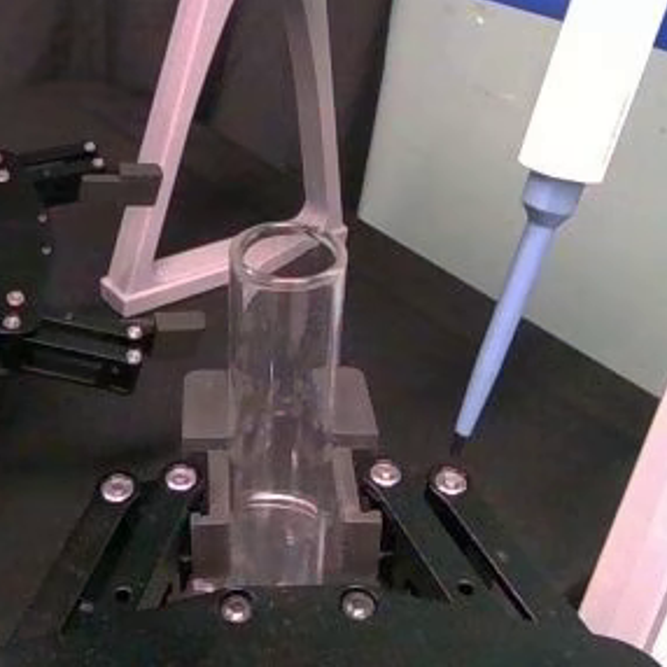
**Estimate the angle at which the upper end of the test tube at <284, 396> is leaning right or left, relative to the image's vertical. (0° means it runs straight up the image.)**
0°

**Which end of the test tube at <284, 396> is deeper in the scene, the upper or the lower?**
lower

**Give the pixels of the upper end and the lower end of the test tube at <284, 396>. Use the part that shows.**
<282, 225> and <285, 585>

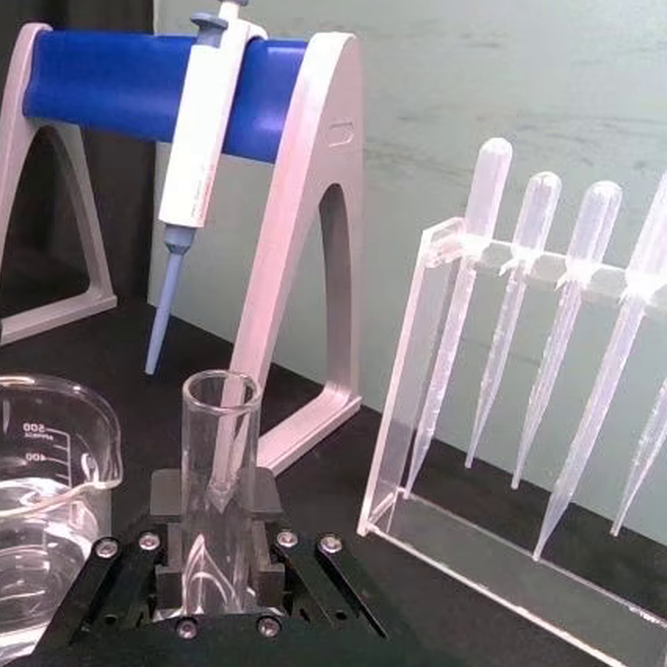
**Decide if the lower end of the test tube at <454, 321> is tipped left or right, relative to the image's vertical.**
left

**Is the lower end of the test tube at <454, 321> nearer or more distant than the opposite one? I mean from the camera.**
more distant

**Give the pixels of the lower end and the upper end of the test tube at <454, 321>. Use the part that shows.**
<407, 497> and <501, 138>

